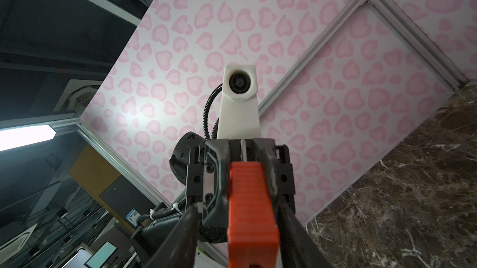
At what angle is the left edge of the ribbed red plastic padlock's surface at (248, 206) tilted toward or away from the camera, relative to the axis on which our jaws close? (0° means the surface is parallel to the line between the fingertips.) 1 degree toward the camera
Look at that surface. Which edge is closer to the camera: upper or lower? the lower edge
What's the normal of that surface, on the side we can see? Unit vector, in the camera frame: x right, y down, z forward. (0.02, -0.86, -0.51)
